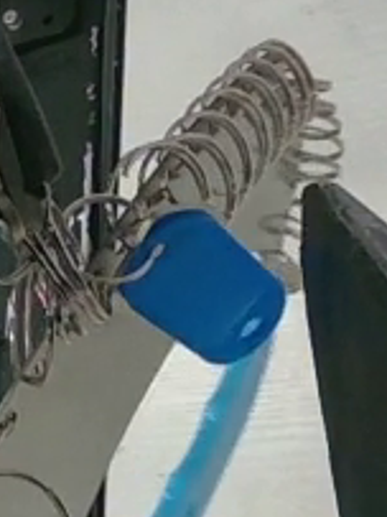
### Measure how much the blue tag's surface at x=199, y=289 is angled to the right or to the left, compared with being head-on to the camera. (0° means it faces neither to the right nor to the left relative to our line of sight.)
right by 4°

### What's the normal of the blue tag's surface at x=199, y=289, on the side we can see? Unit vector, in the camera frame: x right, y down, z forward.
x=0.06, y=0.06, z=-1.00

